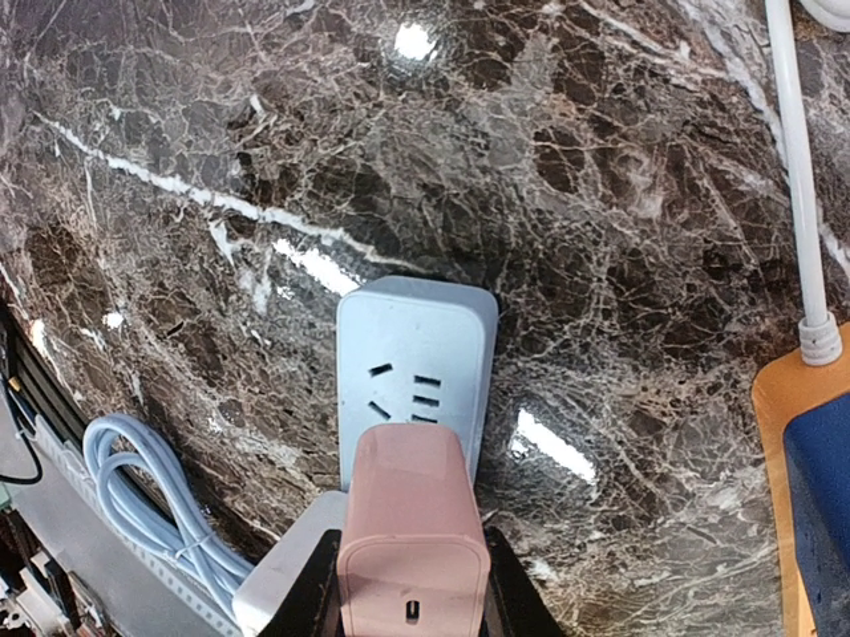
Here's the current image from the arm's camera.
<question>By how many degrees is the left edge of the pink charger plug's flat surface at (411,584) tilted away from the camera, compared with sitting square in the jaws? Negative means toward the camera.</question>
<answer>-2</answer>
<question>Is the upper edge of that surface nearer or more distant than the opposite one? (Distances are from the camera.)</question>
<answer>nearer</answer>
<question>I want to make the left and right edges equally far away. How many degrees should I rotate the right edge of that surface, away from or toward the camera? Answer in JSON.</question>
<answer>{"turn": "toward", "degrees": 2}</answer>
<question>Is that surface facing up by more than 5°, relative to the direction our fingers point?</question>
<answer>yep</answer>
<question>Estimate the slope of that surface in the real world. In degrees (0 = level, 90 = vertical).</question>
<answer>23°</answer>
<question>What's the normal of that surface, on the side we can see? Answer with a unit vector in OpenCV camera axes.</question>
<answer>(0.05, 0.19, -0.98)</answer>
